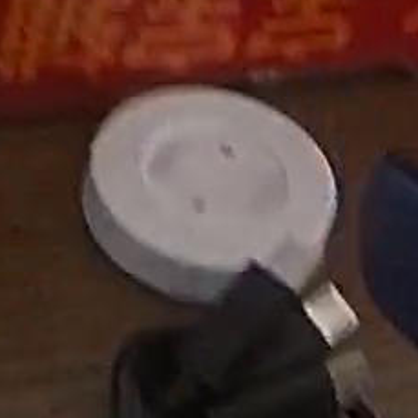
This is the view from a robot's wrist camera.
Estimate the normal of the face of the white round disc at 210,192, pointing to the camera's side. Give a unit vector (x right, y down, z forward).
x=0.22, y=-0.63, z=-0.75

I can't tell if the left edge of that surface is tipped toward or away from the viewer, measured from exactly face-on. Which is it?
Toward

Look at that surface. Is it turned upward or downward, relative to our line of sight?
Up

